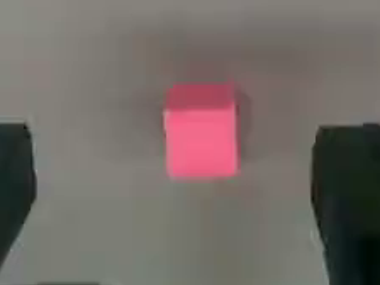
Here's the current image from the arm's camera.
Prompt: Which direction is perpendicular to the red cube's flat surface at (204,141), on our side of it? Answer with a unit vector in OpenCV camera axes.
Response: x=-0.08, y=0.47, z=-0.88

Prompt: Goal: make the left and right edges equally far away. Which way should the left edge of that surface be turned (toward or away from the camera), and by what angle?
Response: turn it 4° toward the camera

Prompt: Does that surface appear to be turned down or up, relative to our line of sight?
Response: down

